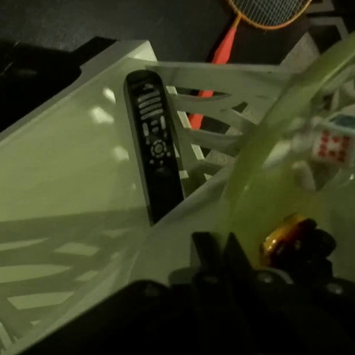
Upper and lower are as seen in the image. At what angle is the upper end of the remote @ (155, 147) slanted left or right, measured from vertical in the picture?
11° left
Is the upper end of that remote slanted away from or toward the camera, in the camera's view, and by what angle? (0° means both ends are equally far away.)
20° toward the camera
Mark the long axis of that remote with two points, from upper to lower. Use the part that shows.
(140, 70) and (169, 220)
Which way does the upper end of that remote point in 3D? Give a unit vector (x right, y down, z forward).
[-0.16, -0.90, -0.40]
